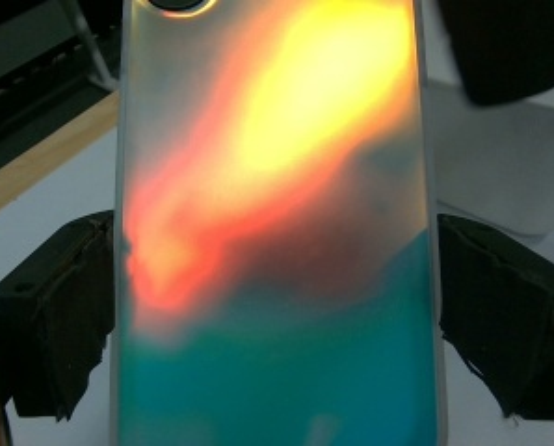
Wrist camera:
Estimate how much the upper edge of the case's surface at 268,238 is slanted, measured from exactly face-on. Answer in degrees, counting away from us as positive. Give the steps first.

Normal (right, down, forward): (0.07, -0.04, -1.00)
Result: 0

